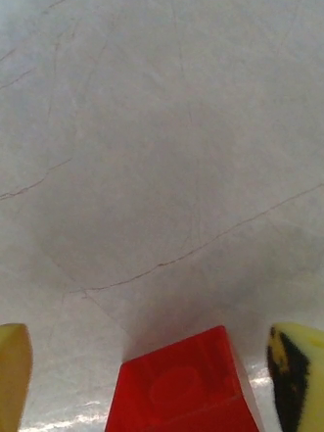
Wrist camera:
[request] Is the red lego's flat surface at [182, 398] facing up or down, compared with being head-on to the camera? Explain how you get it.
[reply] Normal (right, down, forward): [-0.41, -0.90, -0.15]
Result: up
